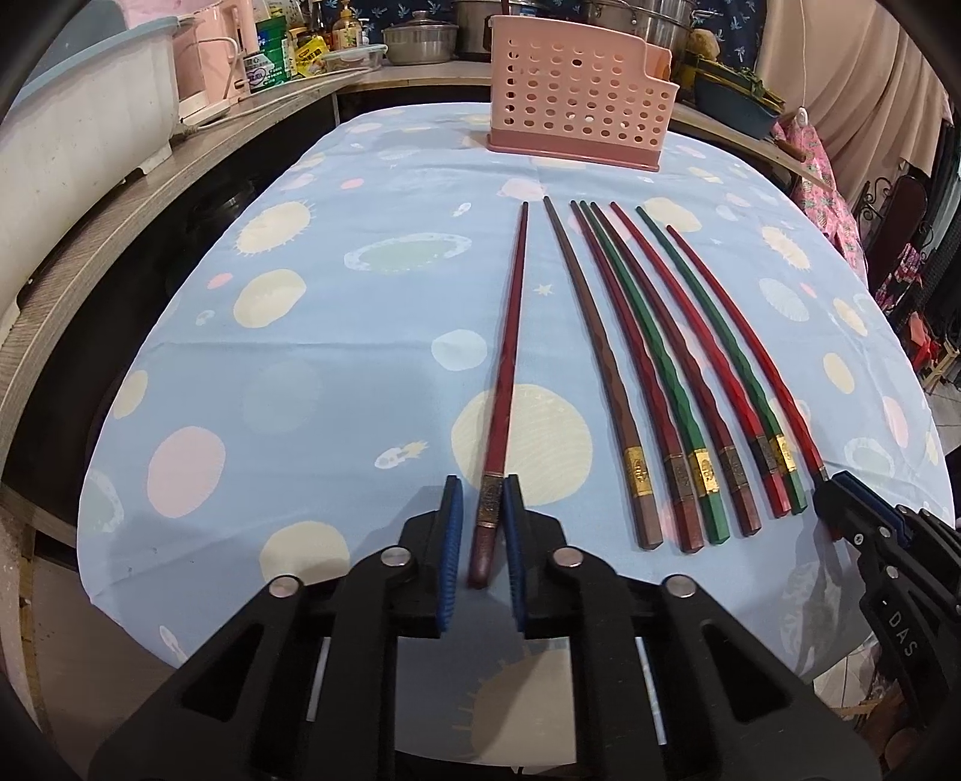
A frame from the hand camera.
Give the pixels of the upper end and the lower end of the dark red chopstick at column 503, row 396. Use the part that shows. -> column 524, row 202 and column 477, row 589
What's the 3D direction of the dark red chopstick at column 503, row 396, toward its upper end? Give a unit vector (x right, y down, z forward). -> [0.14, -0.83, 0.55]
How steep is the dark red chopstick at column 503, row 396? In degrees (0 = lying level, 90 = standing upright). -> 0°
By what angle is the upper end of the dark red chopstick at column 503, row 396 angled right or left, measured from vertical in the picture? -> Right by 7°
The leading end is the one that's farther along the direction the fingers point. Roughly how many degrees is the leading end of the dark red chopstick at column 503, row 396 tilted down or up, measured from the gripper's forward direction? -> Up by 41°
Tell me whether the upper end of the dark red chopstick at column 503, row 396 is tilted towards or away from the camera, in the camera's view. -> Away
